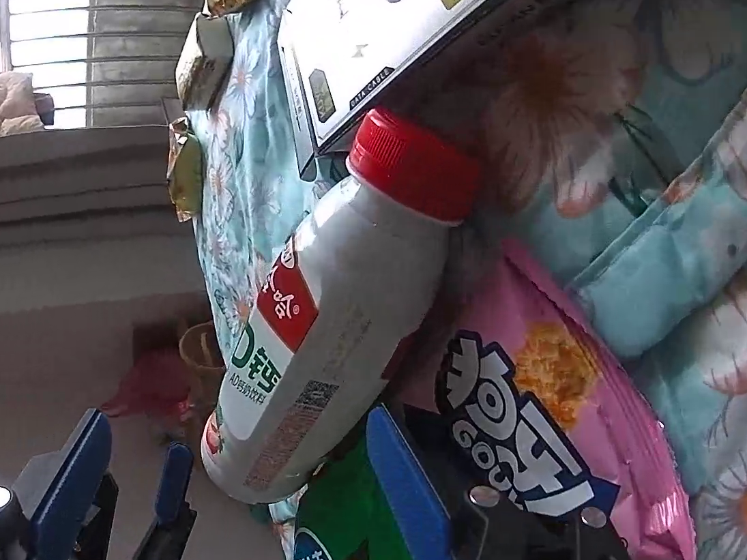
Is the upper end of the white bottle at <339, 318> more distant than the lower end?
Nope.
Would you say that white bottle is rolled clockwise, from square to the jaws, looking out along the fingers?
Yep.
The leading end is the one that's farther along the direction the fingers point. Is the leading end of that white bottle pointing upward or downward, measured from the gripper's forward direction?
Down.
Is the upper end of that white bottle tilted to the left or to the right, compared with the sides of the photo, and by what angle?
29° right.
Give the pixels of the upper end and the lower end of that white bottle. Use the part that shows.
<430, 132> and <232, 496>
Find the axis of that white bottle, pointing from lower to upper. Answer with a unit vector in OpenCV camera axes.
[0.44, -0.79, -0.42]
